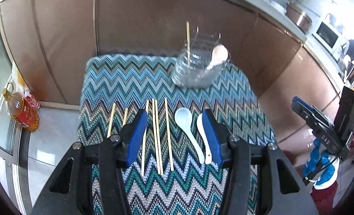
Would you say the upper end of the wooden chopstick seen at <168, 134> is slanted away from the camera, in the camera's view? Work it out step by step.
Ends: upper <165, 97>; lower <172, 171>
Axis, lower to upper (right, down, forward): (-0.11, -0.87, 0.47)
Result: Yes

